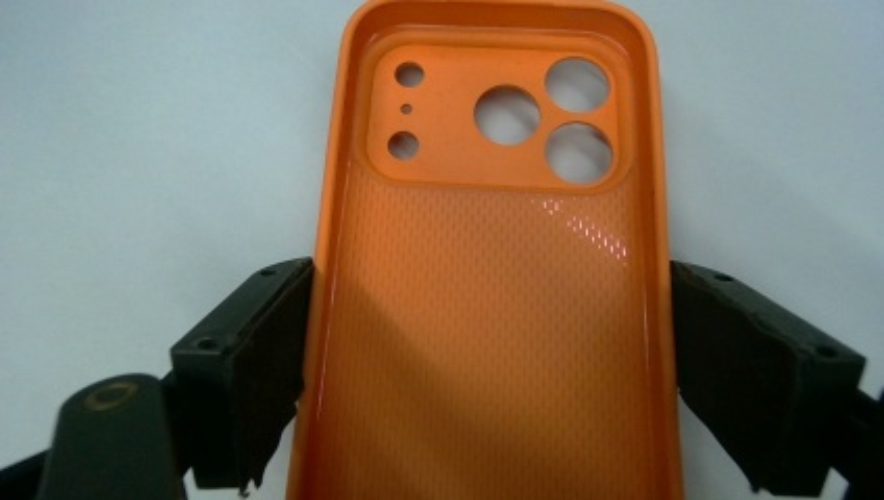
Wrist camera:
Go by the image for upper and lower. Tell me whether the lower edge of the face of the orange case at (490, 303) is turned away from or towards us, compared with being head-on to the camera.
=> Towards.
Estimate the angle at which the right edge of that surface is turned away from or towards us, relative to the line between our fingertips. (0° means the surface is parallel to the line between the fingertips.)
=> 2° towards.
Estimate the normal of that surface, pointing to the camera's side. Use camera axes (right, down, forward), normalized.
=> x=-0.02, y=-0.26, z=-0.97
